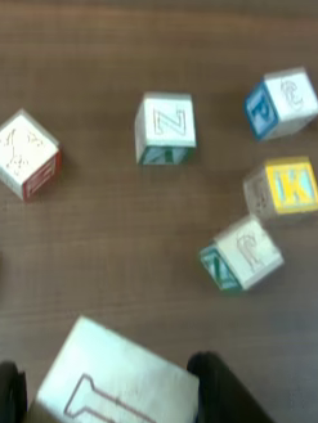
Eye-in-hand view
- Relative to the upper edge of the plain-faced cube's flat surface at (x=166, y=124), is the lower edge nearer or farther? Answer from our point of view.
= Nearer
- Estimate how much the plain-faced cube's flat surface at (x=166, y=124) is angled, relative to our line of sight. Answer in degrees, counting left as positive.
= -16
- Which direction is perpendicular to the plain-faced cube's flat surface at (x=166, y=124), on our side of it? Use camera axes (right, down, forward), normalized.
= x=0.24, y=-0.27, z=-0.93
